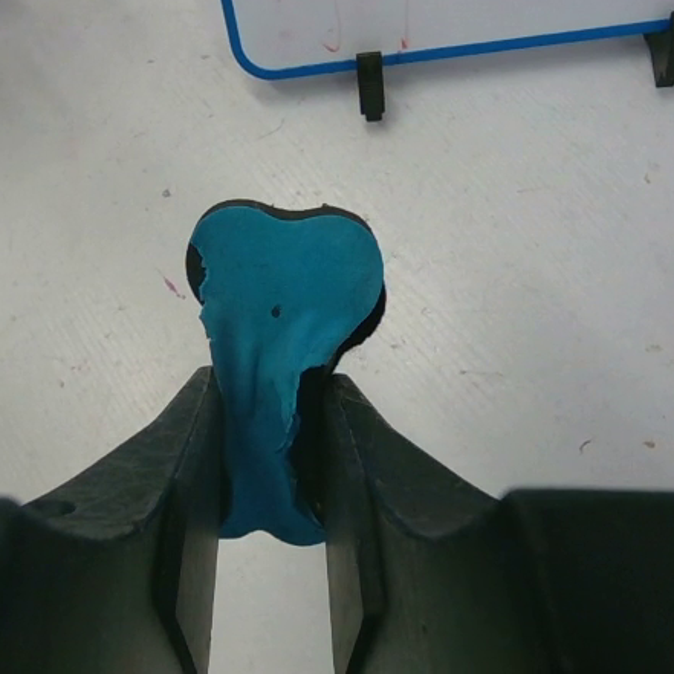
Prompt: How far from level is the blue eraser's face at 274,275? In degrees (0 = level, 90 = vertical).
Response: 20 deg

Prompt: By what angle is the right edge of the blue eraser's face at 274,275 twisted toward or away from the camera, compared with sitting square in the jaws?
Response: 2 deg toward

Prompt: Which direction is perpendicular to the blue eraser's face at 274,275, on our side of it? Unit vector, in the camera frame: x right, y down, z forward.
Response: [0.04, 0.18, -0.98]

